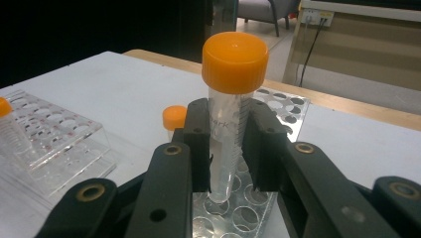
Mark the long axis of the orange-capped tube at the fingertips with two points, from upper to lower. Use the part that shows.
(x=239, y=32) and (x=218, y=203)

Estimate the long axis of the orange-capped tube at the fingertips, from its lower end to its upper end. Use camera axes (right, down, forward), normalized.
(0.02, -0.66, -0.75)

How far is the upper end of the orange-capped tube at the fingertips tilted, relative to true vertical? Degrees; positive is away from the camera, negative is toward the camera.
-12

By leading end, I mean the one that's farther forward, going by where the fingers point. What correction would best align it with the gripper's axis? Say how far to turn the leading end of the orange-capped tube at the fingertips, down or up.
Turn it up by 59°

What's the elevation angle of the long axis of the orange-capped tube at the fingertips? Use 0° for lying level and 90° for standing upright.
78°

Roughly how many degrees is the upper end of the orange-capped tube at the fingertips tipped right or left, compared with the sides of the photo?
Right by 7°

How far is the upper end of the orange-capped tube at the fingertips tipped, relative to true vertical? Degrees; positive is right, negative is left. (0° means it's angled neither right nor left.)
1

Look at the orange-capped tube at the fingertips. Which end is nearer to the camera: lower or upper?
The upper end

